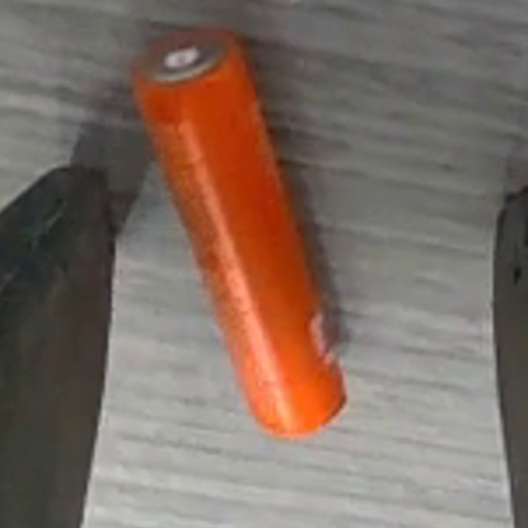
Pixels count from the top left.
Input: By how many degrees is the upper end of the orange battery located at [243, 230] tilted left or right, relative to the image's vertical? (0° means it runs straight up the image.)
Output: Left by 18°.
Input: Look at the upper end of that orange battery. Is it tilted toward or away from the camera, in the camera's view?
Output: Toward the camera.
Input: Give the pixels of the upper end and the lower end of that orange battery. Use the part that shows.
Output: [180, 32] and [308, 433]
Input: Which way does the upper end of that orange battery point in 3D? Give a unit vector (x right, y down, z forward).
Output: x=-0.26, y=-0.80, z=-0.54
